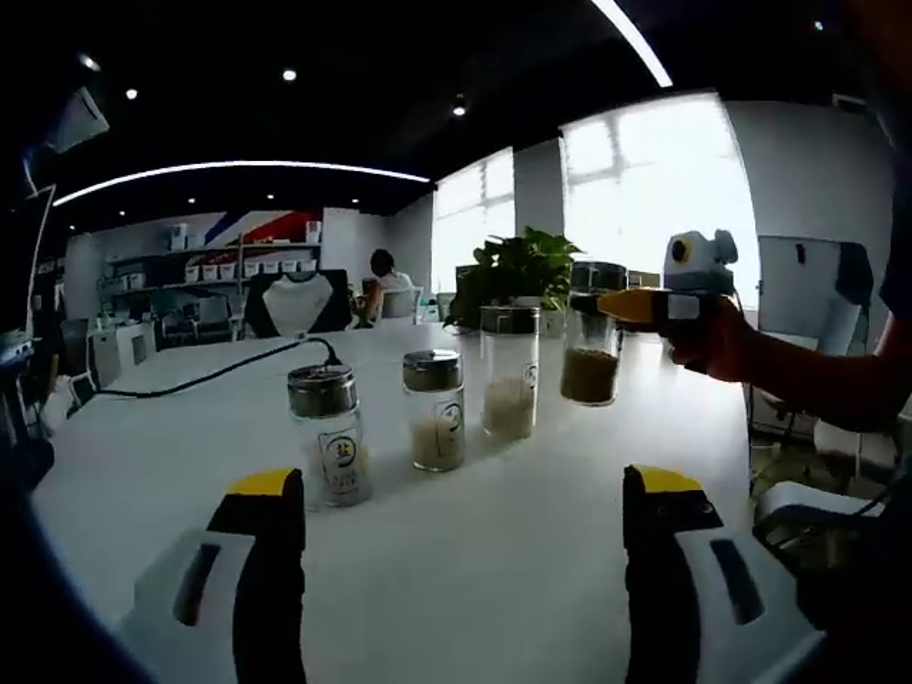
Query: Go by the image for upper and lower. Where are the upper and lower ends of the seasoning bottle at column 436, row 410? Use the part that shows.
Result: column 434, row 350 and column 439, row 471
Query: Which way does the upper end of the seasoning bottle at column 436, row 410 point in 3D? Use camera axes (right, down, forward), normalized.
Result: (-0.02, -1.00, -0.10)
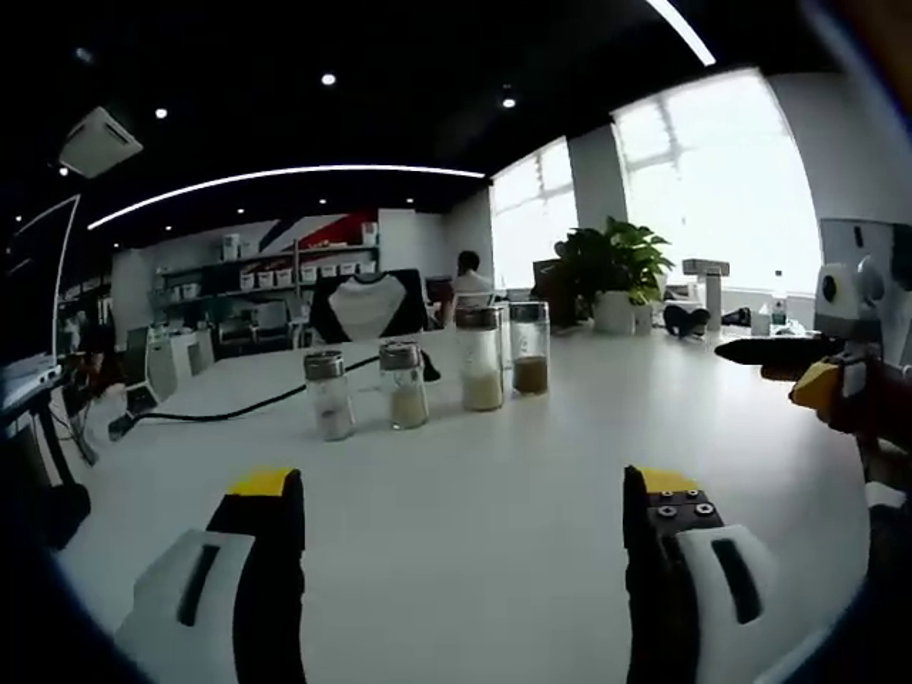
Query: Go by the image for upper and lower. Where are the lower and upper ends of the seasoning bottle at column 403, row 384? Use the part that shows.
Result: column 414, row 427 and column 394, row 341
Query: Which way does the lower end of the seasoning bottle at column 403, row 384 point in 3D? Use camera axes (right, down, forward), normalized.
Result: (0.18, 0.97, 0.16)
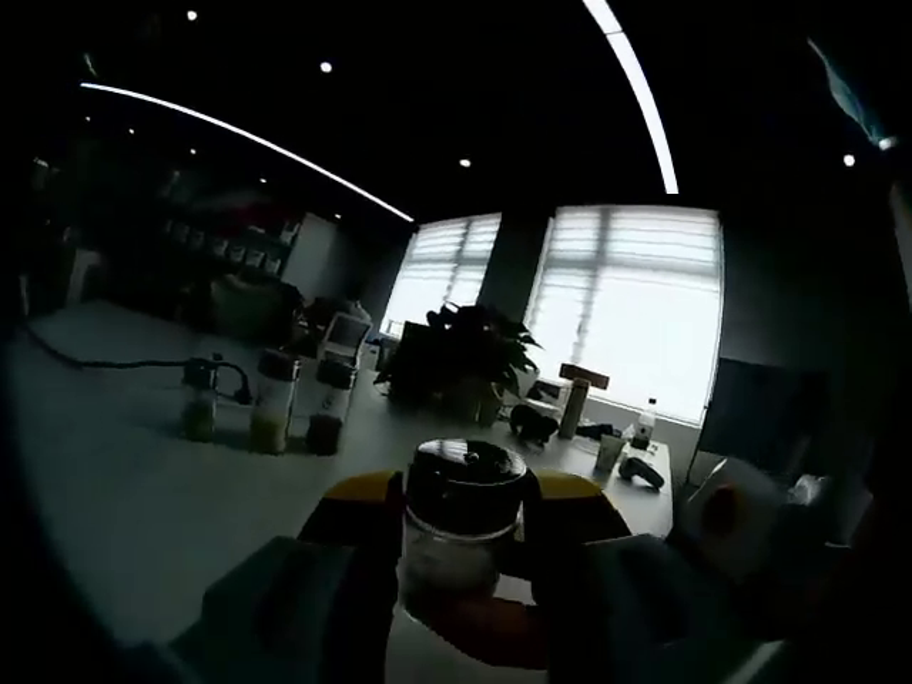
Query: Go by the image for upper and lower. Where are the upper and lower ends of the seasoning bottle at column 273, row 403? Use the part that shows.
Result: column 282, row 353 and column 266, row 453
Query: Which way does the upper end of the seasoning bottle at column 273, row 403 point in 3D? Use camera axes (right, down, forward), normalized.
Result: (0.29, -0.96, 0.02)
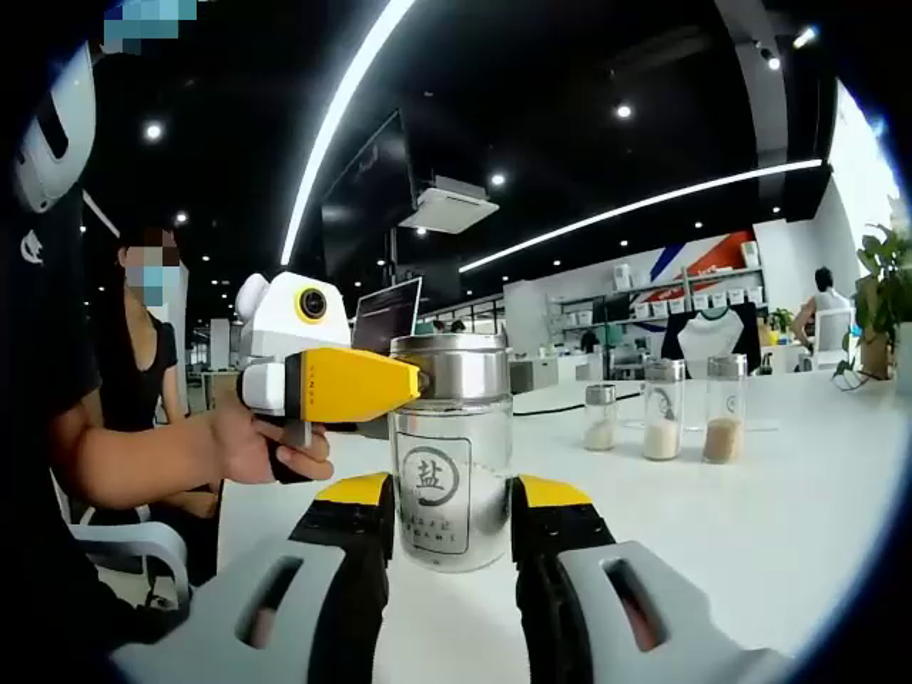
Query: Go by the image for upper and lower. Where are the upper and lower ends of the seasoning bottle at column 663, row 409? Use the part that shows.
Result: column 662, row 358 and column 660, row 459
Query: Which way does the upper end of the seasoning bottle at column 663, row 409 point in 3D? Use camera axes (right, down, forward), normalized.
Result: (-0.07, -1.00, 0.05)
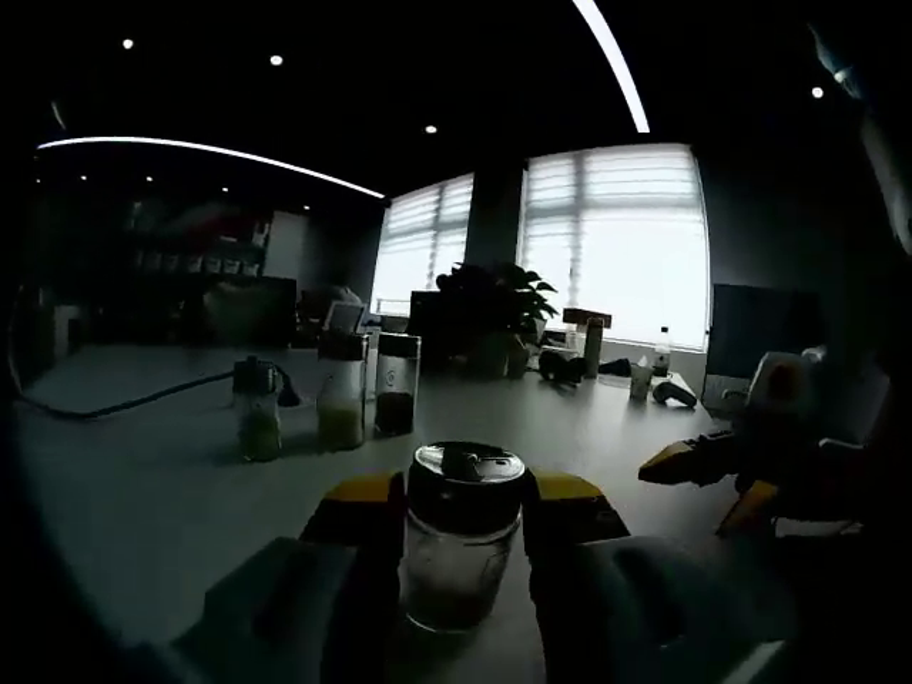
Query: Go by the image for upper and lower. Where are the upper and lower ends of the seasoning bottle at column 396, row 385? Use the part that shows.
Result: column 400, row 334 and column 394, row 436
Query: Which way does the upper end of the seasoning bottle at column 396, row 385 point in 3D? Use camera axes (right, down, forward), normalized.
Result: (0.10, -0.99, -0.05)
